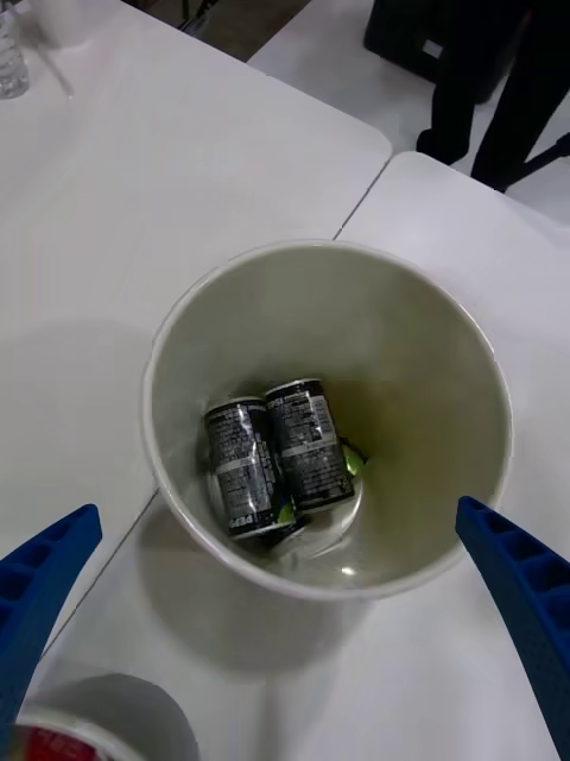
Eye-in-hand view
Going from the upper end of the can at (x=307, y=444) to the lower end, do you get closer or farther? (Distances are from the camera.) closer
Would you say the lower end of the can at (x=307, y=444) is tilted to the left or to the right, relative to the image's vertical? right
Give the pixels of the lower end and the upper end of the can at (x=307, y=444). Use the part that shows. (x=325, y=509) and (x=290, y=382)
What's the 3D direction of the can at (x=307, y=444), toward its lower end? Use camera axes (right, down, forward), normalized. x=0.25, y=0.91, z=-0.32
